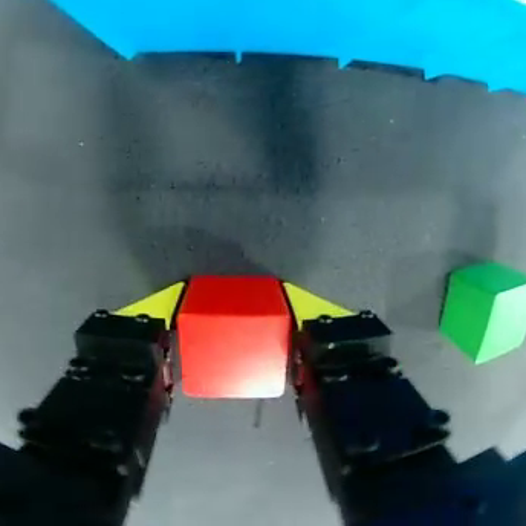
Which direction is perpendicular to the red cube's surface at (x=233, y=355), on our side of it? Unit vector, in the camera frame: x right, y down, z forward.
[0.07, 0.24, -0.97]
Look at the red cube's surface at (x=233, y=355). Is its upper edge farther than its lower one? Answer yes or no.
no
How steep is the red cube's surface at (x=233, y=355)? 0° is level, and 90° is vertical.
4°
